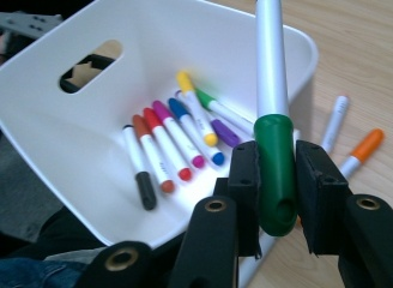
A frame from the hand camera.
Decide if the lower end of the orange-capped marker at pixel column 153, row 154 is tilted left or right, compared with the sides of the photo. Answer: right
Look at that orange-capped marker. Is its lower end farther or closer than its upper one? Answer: closer
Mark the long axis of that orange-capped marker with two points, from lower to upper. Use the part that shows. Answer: column 170, row 191 and column 135, row 115
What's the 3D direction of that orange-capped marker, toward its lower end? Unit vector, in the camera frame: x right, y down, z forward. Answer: [0.40, 0.67, -0.62]
